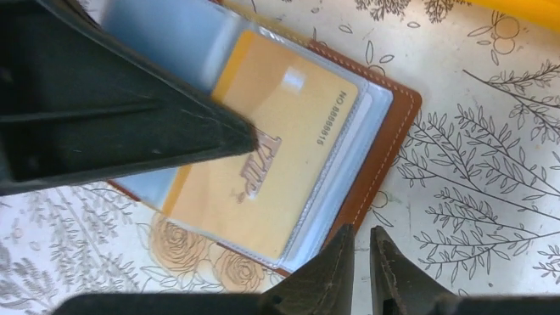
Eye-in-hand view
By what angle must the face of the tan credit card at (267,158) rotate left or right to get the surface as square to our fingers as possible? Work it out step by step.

Normal (right, down, forward): x=-0.18, y=0.00, z=-0.98
Fingers: x=0.15, y=-0.71, z=0.69
Result: turn it 4 degrees left

